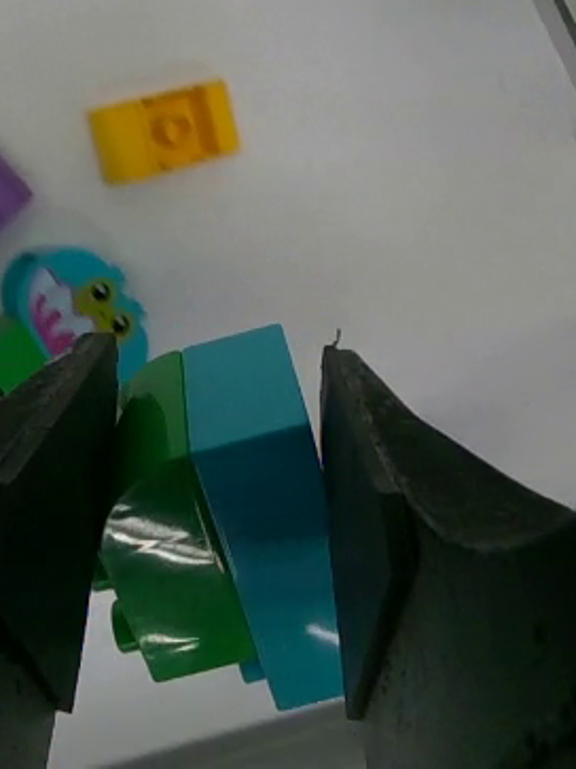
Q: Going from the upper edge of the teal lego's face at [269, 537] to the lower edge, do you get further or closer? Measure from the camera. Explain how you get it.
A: Normal (right, down, forward): x=0.15, y=0.50, z=-0.85
Result: further
